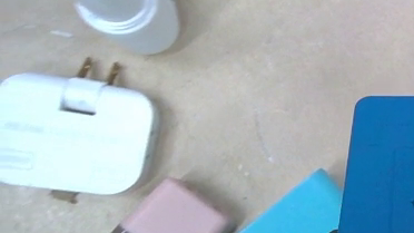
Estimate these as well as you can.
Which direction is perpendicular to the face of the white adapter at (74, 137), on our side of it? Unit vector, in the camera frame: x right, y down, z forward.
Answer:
[-0.12, -0.15, -0.98]
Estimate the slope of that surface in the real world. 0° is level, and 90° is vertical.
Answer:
6 degrees
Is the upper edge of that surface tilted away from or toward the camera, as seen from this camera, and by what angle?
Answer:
Away by 7 degrees
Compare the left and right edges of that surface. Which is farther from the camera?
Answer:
Left
